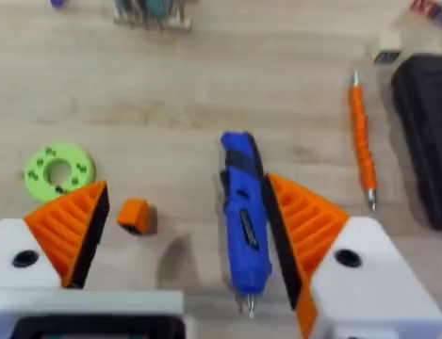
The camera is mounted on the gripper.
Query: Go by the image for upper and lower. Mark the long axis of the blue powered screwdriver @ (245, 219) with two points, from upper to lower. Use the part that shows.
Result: (240, 131) and (251, 316)
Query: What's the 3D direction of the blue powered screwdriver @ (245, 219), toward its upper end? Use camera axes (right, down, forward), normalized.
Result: (-0.02, -0.93, 0.38)
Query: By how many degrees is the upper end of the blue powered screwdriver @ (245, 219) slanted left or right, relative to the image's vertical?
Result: Left by 3 degrees.
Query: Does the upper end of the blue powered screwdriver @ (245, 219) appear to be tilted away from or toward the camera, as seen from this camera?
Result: Away.
